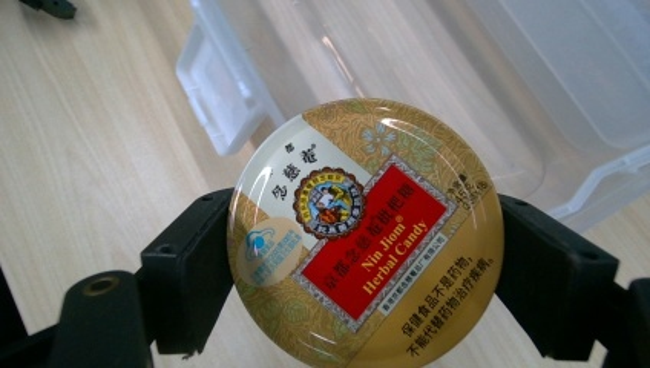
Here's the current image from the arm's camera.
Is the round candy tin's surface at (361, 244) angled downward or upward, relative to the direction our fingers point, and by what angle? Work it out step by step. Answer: Normal (right, down, forward): [-0.02, -0.10, -1.00]
Fingers: [-0.01, -0.31, 0.95]
Result: 23 degrees up.
